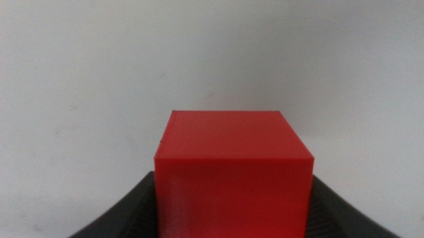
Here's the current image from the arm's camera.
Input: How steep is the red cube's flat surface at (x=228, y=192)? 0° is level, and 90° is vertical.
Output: 7 degrees
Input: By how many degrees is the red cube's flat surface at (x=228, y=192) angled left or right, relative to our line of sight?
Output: 6 degrees right
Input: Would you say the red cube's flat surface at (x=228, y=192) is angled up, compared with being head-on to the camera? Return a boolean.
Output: false
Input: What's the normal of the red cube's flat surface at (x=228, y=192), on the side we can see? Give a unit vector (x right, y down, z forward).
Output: (0.05, 0.23, -0.97)
